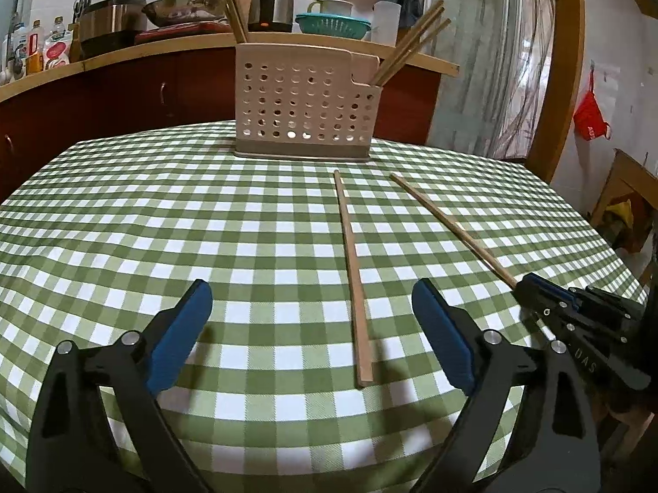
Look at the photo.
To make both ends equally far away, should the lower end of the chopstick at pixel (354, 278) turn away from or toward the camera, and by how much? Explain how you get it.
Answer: Ends: lower (366, 386); upper (337, 169)
Axis, upper to lower (right, down, forward): [0.03, 0.65, -0.76]
Result: Turn it away from the camera by 52 degrees
